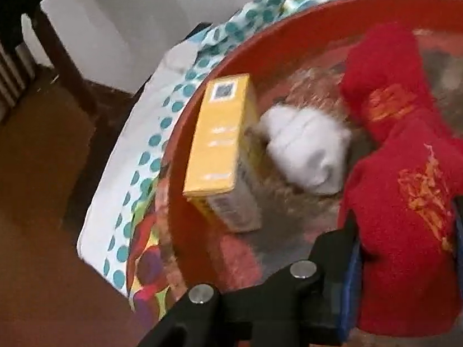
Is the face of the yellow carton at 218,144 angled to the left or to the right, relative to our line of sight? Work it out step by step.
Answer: Normal (right, down, forward): x=-0.34, y=-0.53, z=-0.77
Result: to the left
